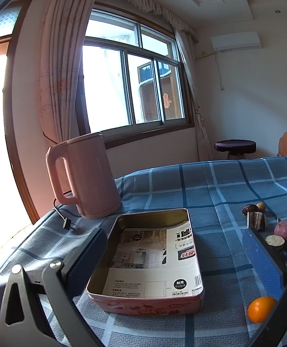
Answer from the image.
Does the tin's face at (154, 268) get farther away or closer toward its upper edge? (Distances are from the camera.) Farther away.
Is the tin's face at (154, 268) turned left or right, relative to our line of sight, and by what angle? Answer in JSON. {"direction": "left", "degrees": 14}
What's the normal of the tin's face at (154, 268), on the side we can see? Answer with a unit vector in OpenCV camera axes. (-0.19, -0.94, -0.29)
